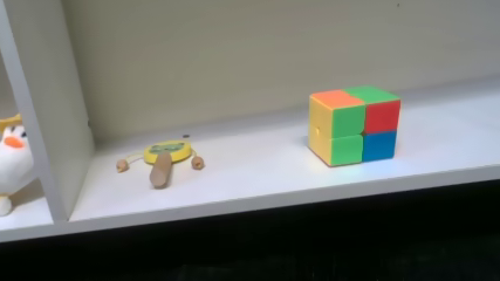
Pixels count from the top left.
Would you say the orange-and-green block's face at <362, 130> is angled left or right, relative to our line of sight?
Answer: Right.
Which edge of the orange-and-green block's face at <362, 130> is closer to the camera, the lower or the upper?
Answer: The upper edge.
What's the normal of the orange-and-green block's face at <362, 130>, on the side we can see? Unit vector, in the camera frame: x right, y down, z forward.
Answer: [0.23, 0.34, -0.91]
